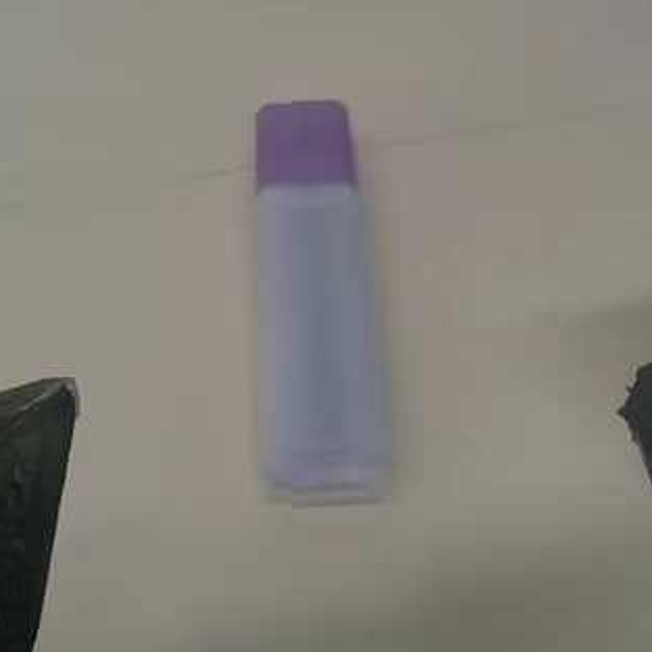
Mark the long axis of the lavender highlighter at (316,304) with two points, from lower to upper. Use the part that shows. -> (326,504) and (305,102)
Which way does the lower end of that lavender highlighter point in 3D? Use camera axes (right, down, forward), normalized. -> [0.05, 0.79, -0.61]
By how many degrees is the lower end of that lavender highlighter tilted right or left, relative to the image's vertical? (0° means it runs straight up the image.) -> right by 3°
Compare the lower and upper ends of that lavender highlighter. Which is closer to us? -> the lower end
